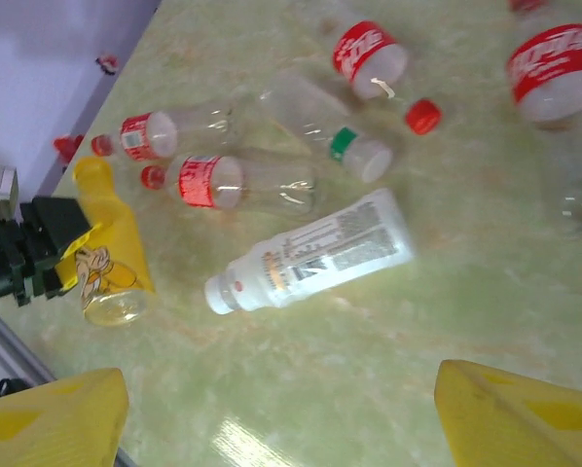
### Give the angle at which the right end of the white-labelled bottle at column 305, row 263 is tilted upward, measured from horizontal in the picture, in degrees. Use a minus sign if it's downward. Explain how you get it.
Ends: right column 405, row 222; left column 207, row 302
Result: 22

